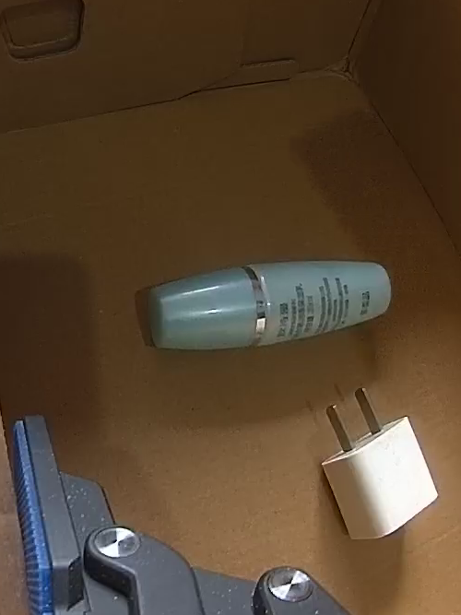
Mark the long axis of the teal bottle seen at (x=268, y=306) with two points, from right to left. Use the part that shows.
(x=392, y=290) and (x=142, y=320)
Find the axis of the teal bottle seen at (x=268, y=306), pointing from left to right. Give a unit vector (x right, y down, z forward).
[0.93, -0.10, 0.35]
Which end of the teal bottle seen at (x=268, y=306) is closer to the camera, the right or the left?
The left end
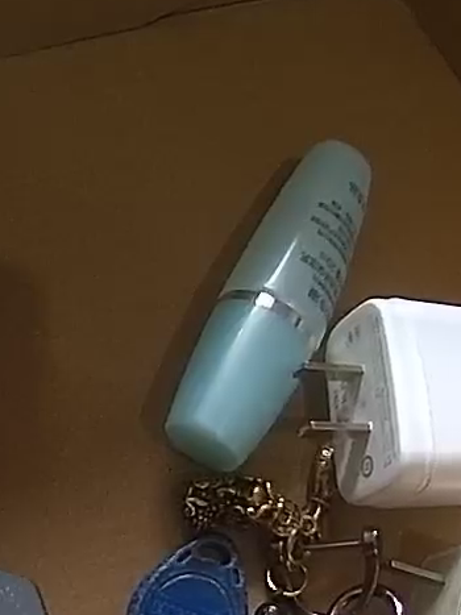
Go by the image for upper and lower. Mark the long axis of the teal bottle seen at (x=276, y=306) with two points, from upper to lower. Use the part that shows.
(x=347, y=144) and (x=194, y=463)
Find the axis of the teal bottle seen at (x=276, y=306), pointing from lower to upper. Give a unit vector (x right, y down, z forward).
[0.42, -0.76, 0.50]
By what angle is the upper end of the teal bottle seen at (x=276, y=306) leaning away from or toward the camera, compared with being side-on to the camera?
33 degrees away from the camera
